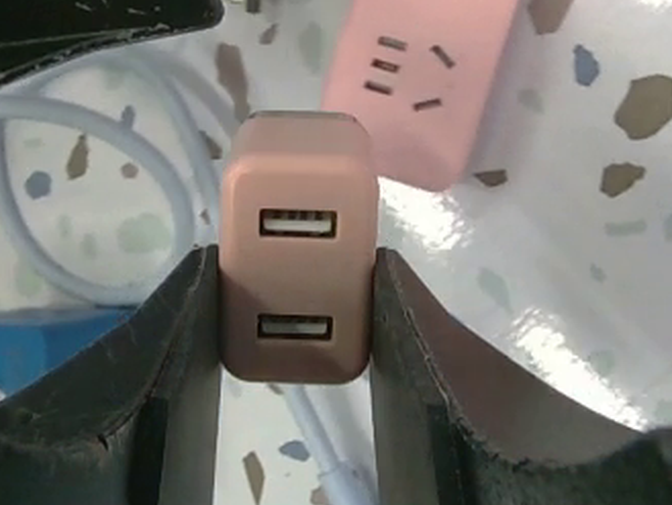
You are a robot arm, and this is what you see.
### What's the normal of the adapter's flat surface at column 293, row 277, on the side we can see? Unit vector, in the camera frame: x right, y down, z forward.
[0.05, 0.30, -0.95]

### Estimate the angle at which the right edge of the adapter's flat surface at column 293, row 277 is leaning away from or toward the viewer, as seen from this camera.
0°

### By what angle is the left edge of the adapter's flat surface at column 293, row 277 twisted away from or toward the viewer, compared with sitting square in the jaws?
1° toward the viewer

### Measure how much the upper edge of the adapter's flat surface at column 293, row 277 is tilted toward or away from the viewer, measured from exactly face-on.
19° toward the viewer

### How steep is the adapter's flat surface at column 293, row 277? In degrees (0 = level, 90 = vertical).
34°

